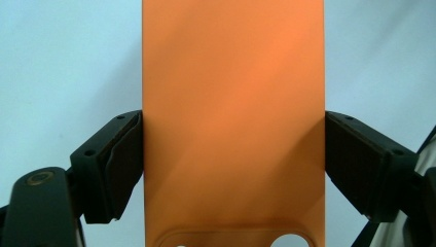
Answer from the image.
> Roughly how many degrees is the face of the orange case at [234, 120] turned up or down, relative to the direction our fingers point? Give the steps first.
Normal (right, down, forward): [0.04, 0.02, -1.00]
Fingers: [0.00, -0.30, 0.95]
Result: 16° up
